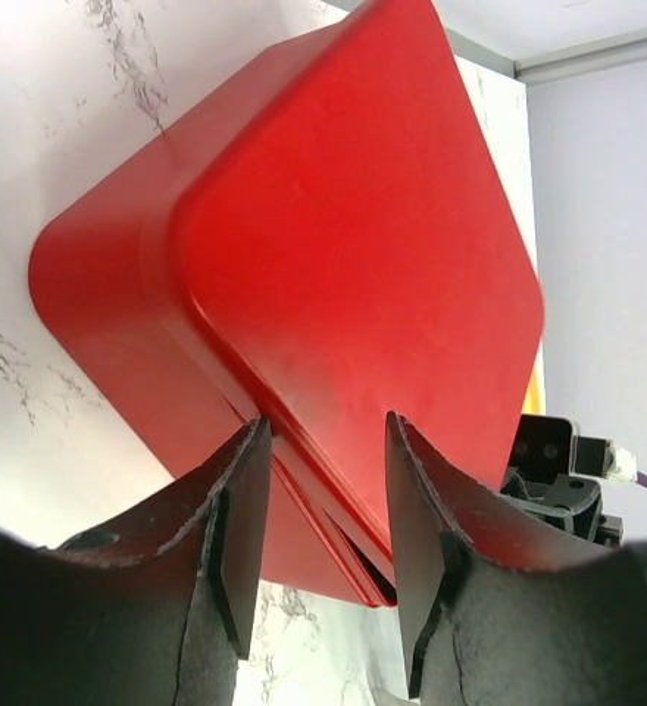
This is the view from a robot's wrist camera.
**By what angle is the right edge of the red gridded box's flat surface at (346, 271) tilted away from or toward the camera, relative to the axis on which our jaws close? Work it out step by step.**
Normal (right, down, forward): x=0.79, y=-0.07, z=-0.60
Line between the fingertips: x=1.00, y=-0.01, z=-0.02
Result: Away by 54°.

